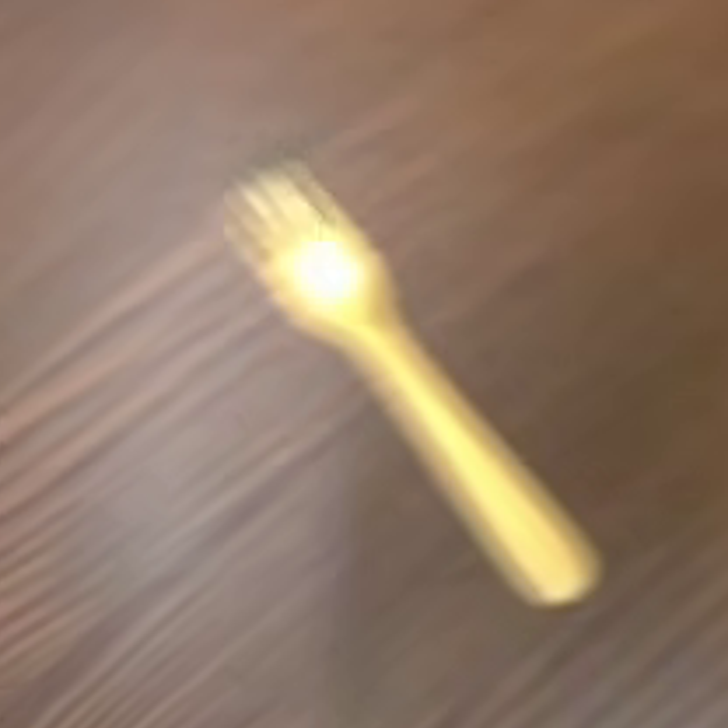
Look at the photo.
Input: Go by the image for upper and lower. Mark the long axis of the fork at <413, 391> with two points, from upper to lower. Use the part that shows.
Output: <249, 178> and <574, 602>
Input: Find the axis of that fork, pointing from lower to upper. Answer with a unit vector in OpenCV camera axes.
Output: x=-0.61, y=-0.79, z=0.04
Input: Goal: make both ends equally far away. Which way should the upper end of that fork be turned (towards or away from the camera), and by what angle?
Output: 0°
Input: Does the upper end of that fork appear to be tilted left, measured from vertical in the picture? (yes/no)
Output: yes
